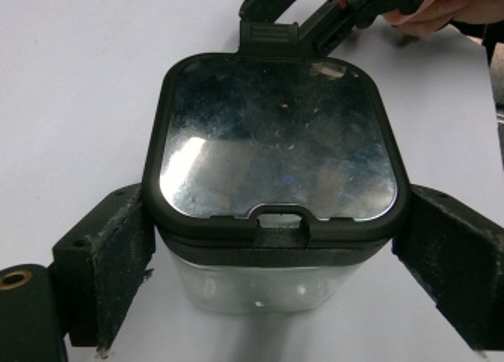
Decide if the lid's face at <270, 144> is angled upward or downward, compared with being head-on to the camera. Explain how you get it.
Normal (right, down, forward): x=0.06, y=-0.50, z=-0.87
Result: up
